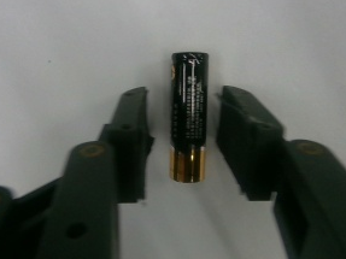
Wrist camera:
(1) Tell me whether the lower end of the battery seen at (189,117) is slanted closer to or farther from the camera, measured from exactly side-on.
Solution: Farther from the camera
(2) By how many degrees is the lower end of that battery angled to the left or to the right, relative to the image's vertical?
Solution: 1 degree to the left
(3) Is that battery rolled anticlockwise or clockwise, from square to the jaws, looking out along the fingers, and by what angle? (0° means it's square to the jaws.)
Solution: 0 degrees
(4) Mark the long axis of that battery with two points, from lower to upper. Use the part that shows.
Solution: (188,182) and (190,52)
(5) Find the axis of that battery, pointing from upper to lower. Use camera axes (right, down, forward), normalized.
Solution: [-0.01, 0.98, 0.20]
